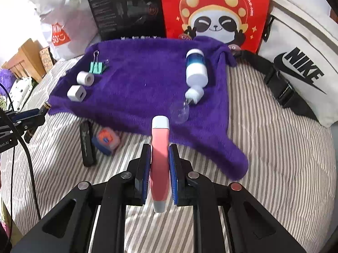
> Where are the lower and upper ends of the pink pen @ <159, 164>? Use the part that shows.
<158, 212> and <160, 115>
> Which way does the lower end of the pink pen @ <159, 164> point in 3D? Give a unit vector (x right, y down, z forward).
[0.01, 0.93, -0.37]
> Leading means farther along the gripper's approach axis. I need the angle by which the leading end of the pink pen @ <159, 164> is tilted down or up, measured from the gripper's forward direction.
Up by 48 deg.
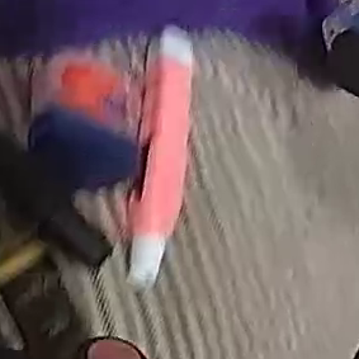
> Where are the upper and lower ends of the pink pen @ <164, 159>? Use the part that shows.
<174, 28> and <143, 289>
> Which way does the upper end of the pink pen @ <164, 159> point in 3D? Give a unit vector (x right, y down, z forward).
[0.07, -0.85, 0.51]
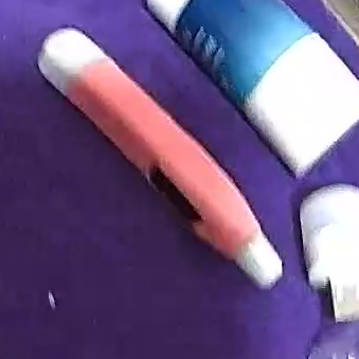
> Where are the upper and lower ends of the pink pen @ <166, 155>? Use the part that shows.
<47, 38> and <276, 281>
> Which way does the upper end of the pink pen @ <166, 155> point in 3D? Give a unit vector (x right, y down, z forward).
[-0.69, -0.72, 0.08]
